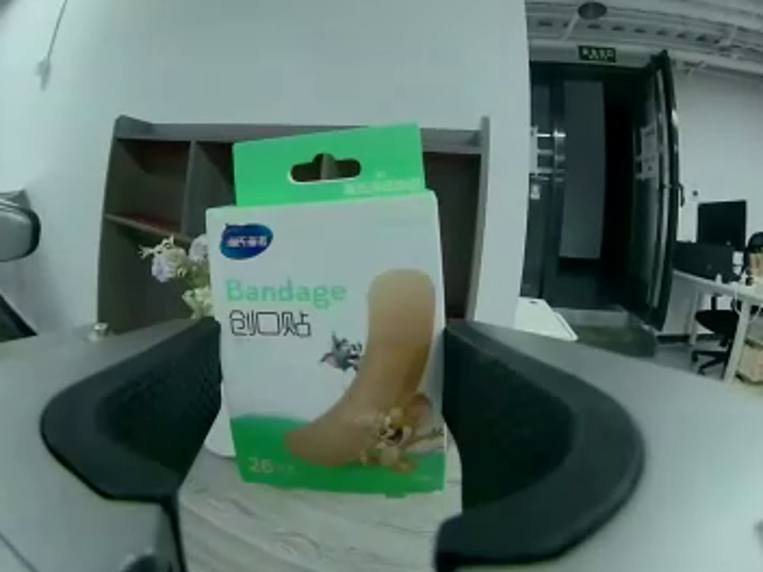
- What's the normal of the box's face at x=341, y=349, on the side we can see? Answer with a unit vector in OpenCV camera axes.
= (0.02, 0.26, -0.97)
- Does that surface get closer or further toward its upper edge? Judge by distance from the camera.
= closer
